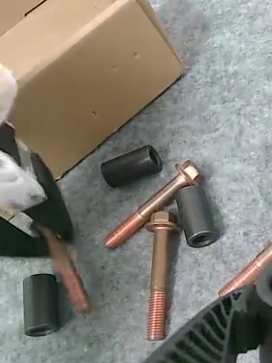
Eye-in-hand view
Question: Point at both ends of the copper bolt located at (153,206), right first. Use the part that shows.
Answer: (196,167) and (107,247)

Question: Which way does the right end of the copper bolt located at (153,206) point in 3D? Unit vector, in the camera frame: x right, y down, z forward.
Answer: (0.69, -0.68, -0.24)

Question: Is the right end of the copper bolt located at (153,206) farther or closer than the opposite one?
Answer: Closer

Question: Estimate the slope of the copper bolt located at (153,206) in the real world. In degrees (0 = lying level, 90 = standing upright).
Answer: 6 degrees

